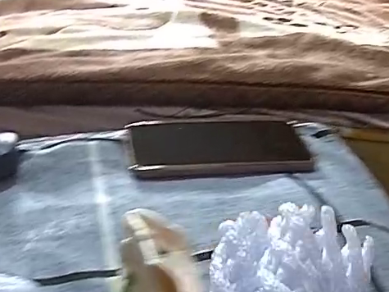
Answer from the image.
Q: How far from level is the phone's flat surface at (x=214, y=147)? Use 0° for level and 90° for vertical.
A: 6 degrees
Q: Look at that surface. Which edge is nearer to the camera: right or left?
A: left
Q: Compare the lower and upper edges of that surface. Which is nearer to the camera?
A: lower
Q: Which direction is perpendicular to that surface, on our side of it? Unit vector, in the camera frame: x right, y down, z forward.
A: x=0.07, y=-0.85, z=-0.52
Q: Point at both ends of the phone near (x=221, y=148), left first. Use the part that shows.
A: (x=128, y=151) and (x=315, y=148)
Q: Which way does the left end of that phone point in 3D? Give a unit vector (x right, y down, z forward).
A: x=-0.99, y=0.02, z=-0.17
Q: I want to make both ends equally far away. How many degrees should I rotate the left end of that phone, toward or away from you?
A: turn it 13 degrees away from me
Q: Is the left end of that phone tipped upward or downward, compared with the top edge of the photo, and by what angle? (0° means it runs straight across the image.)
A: 1 degree down
